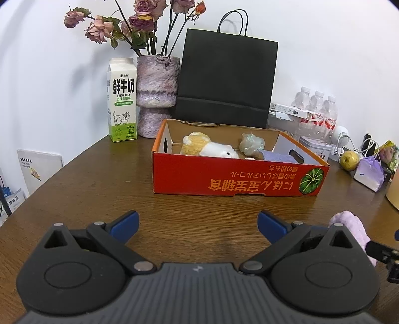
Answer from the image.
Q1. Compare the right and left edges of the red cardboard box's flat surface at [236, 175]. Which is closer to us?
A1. the left edge

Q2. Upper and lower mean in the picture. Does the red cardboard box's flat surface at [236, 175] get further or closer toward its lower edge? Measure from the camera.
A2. further

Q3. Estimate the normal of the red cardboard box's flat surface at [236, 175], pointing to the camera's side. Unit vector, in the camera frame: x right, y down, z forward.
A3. (0.09, 0.48, -0.87)

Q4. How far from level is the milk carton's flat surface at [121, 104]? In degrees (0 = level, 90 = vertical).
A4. 89 degrees

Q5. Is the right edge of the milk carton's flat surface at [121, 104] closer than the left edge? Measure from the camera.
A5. nope

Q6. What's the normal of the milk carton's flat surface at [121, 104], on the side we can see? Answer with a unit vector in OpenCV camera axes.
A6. (0.56, 0.39, -0.73)

